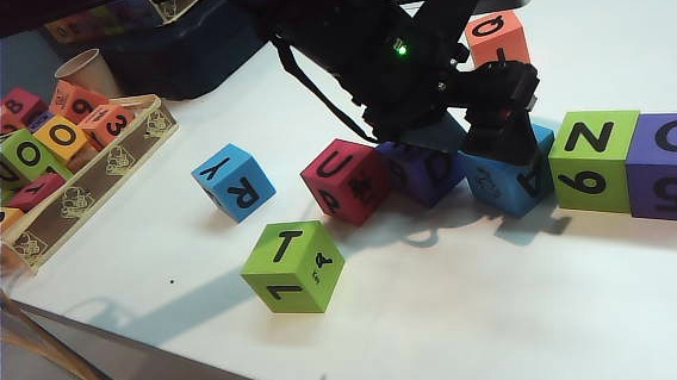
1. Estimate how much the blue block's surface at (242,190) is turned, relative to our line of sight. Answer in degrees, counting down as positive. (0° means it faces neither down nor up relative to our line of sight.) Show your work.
Normal (right, down, forward): [0.53, 0.31, -0.79]
Result: 20
